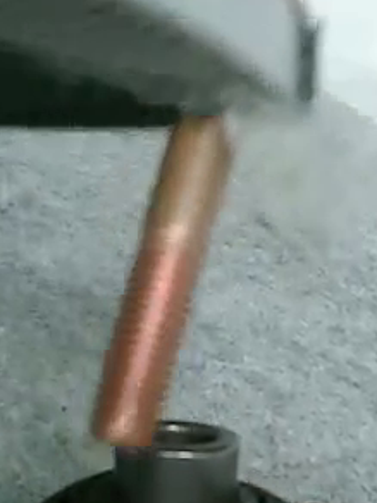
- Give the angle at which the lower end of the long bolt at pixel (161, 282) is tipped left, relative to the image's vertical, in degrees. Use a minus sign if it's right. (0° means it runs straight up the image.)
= 15
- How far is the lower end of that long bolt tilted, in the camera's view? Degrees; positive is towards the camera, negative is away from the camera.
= 9
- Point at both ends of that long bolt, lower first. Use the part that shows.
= (117, 446) and (207, 113)
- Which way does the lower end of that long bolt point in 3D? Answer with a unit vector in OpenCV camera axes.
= [-0.26, 0.95, -0.20]
